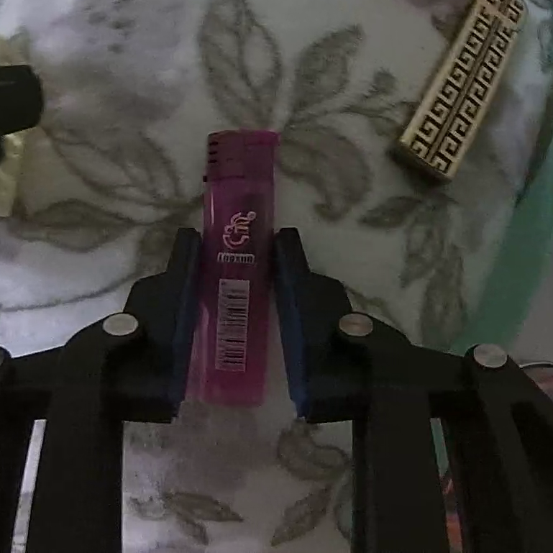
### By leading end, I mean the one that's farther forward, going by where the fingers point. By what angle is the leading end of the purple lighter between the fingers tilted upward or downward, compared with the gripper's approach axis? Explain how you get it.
Ends: upper (244, 129); lower (226, 405)
Axis, lower to upper (right, down, forward): [0.06, -0.99, -0.10]
Fingers: [-0.09, -0.57, 0.82]
Result: Upward by 61°.

